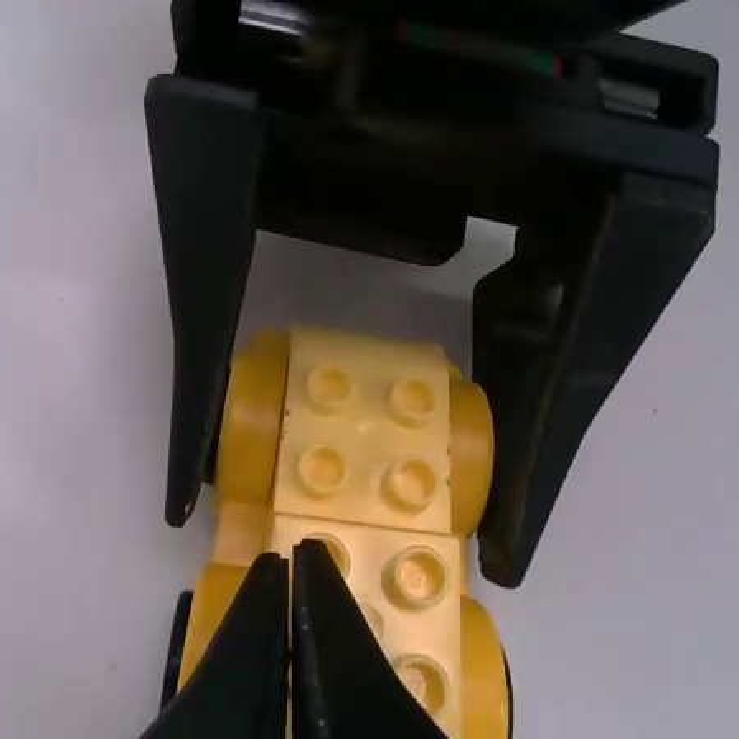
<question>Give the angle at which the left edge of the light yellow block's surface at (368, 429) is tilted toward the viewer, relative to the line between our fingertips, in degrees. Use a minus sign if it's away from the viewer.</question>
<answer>6</answer>
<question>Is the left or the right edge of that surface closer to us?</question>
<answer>The left edge.</answer>
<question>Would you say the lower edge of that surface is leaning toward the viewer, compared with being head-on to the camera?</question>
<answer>Yes.</answer>
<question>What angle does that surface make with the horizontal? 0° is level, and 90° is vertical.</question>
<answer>3 degrees.</answer>
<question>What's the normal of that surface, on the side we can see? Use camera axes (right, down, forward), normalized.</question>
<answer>x=0.22, y=-0.41, z=-0.89</answer>
